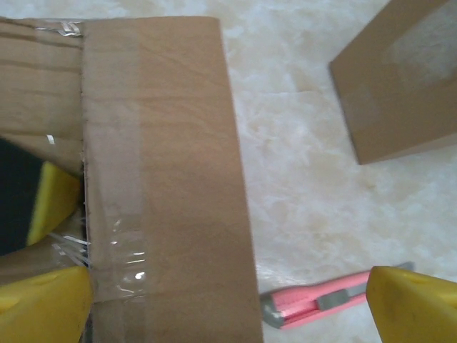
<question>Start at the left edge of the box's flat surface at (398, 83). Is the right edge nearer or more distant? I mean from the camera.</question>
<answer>nearer</answer>
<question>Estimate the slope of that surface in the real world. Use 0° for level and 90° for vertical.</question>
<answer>90 degrees</answer>
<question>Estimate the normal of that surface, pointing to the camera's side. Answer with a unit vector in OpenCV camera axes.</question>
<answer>(-0.96, 0.19, -0.22)</answer>
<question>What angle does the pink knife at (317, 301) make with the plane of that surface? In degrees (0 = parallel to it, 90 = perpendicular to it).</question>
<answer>88 degrees</answer>
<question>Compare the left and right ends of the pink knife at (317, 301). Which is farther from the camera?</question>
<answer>the right end</answer>
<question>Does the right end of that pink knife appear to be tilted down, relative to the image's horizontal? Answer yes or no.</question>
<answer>no</answer>
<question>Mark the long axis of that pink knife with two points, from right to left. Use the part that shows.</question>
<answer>(374, 282) and (263, 318)</answer>
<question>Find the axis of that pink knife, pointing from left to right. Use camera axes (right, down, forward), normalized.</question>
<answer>(0.96, -0.20, 0.19)</answer>
